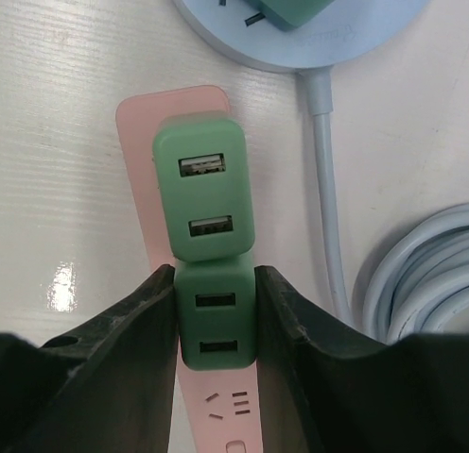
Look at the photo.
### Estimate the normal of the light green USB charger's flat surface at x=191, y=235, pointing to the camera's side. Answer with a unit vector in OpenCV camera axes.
x=0.05, y=0.36, z=-0.93

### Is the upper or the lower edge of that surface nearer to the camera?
The upper edge.

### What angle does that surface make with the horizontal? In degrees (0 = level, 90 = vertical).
2°.

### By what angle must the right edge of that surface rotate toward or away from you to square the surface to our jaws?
Turn it toward me by 1°.

